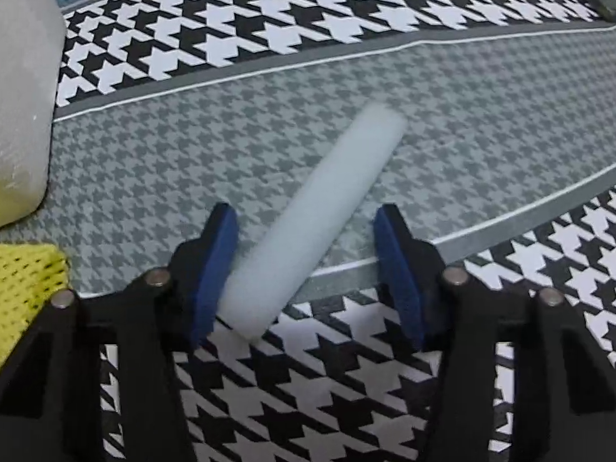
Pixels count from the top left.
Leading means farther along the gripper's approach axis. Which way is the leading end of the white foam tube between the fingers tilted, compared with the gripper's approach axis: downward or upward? Upward
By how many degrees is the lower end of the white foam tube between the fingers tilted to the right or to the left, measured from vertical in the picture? To the left by 38 degrees
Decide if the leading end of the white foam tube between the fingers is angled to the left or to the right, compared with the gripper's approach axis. To the right
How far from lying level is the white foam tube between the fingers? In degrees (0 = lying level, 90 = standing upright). 2 degrees
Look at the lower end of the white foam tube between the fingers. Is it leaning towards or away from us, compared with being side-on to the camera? Towards us
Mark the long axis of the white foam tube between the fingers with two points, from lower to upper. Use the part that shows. [227, 324] and [393, 109]
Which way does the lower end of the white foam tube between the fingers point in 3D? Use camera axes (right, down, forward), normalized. (-0.59, 0.79, -0.17)
